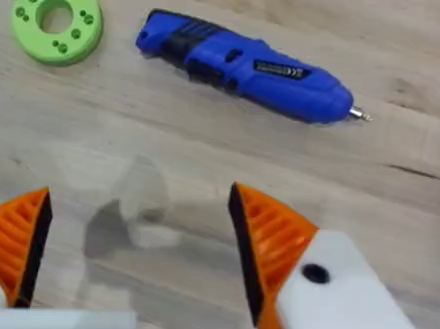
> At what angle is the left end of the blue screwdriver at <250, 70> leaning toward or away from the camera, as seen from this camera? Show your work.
Ends: left <143, 22>; right <368, 123>
Axis, right to left (right, down, forward): (-0.89, -0.45, -0.08)
Result: 2 degrees toward the camera.
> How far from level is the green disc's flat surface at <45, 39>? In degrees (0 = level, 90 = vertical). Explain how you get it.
Normal (right, down, forward): (0.19, -0.09, -0.98)
Up: (0.19, -0.10, -0.98)
Result: 1 degree.
